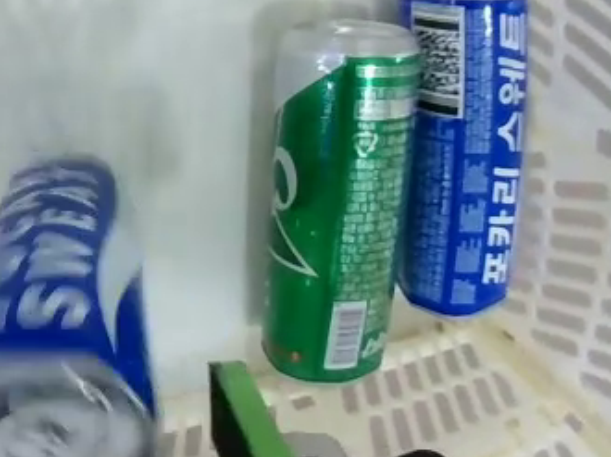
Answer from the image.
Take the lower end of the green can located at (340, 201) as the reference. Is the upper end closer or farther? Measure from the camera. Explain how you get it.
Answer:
Ends: upper (344, 20); lower (321, 381)
Axis, lower to upper (right, down, forward): (0.05, -0.92, -0.38)
Result: Closer
